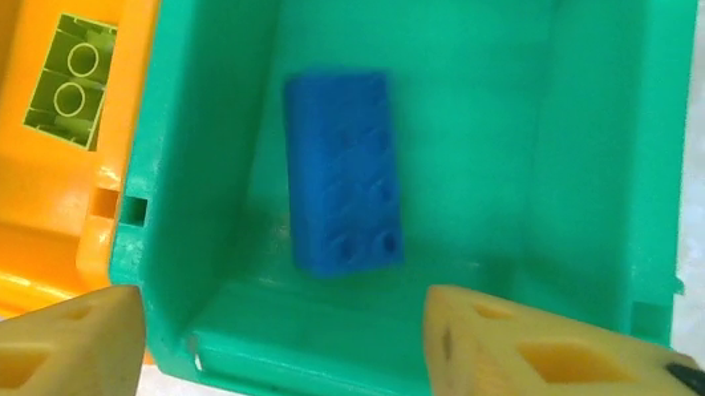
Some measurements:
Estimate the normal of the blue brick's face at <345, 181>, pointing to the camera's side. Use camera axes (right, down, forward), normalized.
x=0.22, y=-0.07, z=-0.97
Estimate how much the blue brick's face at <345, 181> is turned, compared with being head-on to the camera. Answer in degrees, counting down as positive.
-6
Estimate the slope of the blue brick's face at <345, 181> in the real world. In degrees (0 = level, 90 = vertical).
19 degrees
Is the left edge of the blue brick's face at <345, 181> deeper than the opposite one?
No
